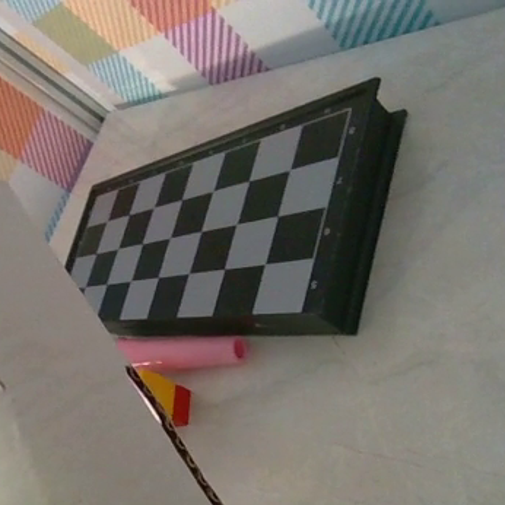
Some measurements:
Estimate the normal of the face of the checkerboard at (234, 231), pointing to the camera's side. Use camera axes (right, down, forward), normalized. (-0.60, -0.45, -0.66)
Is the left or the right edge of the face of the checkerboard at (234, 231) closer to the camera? The right edge.
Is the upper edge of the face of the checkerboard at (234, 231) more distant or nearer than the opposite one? More distant.
